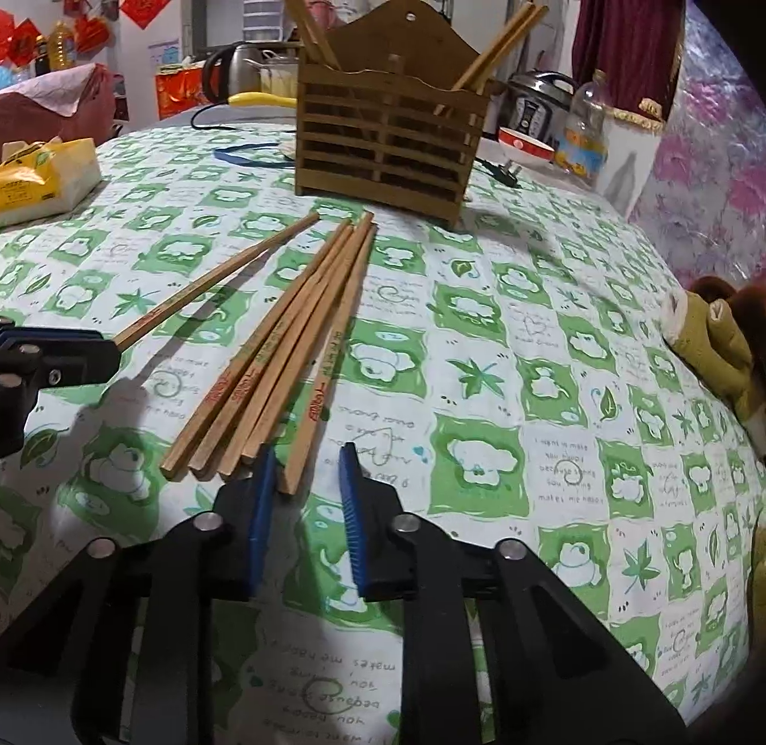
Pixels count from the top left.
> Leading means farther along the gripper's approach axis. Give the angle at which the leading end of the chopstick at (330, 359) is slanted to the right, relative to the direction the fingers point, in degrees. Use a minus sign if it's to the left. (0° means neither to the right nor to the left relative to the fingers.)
19
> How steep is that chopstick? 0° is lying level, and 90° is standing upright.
1 degree.
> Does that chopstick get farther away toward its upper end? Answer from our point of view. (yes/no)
Yes.
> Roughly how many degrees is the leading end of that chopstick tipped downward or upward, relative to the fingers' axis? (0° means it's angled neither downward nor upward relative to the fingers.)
34 degrees upward.
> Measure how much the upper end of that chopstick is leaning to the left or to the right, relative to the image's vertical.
18 degrees to the right.
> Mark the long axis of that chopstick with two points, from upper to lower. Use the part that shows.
(372, 224) and (285, 493)
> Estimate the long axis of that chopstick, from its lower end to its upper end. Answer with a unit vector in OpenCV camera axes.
(0.13, -0.74, 0.66)
